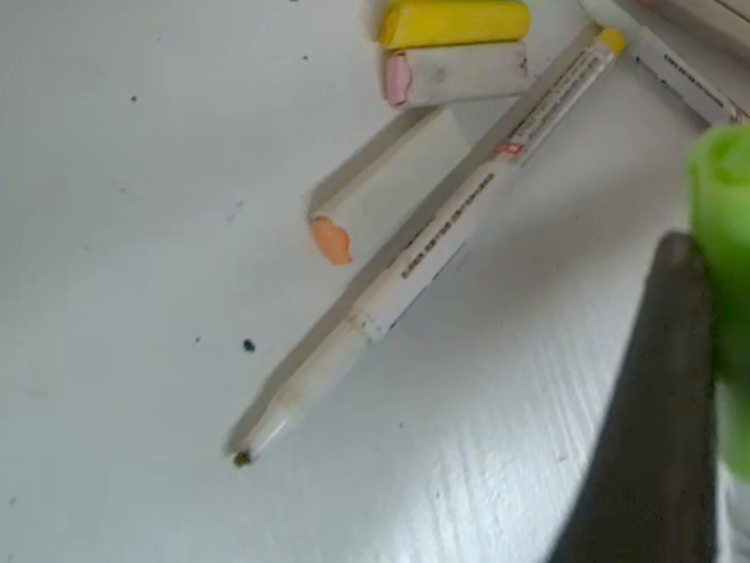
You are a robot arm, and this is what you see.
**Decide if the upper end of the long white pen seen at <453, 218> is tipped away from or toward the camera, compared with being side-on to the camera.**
Away from the camera.

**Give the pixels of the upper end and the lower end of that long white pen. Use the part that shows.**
<616, 29> and <238, 466>

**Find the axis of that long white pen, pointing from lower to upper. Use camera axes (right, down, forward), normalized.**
(0.66, -0.67, 0.35)

